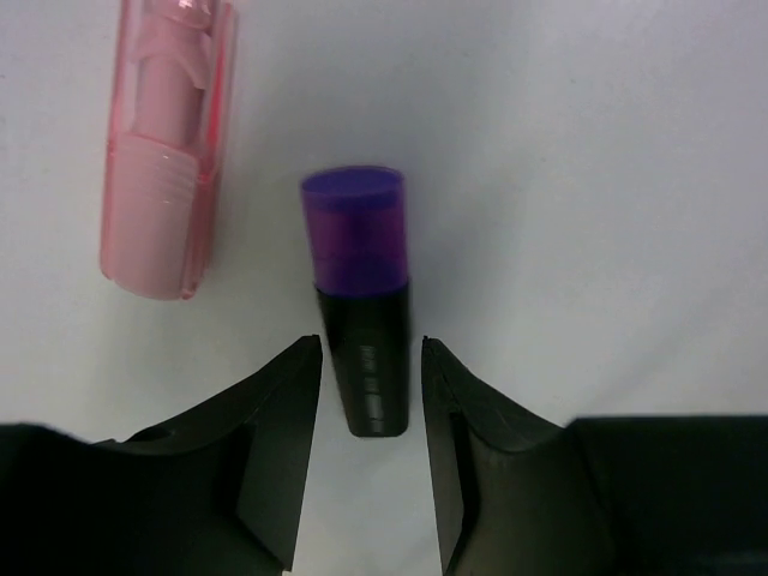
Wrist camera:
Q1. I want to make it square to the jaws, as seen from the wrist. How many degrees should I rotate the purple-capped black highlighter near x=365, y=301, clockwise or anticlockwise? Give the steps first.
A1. Ends: upper x=353, y=166; lower x=378, y=438
Axis, lower to upper (right, down, forward): [-0.05, -0.80, -0.60]
Fingers: [0.00, -0.76, 0.65]
Result: turn it 2 degrees clockwise

